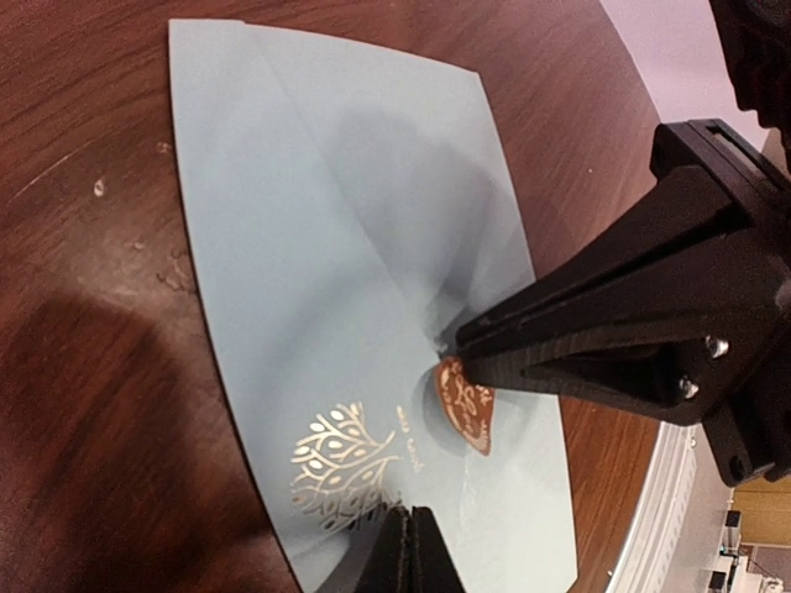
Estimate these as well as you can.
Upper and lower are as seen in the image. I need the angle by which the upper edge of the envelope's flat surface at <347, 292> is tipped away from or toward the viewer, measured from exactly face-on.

away from the viewer by 9°

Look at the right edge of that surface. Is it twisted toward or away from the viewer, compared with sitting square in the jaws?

away from the viewer

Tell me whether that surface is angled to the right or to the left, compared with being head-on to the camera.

to the right

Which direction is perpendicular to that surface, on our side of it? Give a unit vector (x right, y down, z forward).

x=0.62, y=-0.13, z=-0.78

